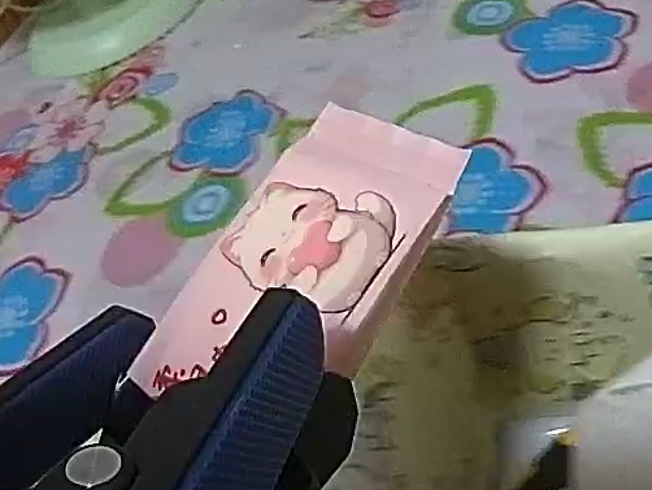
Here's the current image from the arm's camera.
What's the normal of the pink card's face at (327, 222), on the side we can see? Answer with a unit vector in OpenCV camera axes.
[-0.33, -0.50, -0.80]
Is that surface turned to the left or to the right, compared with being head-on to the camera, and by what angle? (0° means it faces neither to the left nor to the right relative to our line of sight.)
To the left by 22 deg.
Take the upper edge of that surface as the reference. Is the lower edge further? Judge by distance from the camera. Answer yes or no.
No.
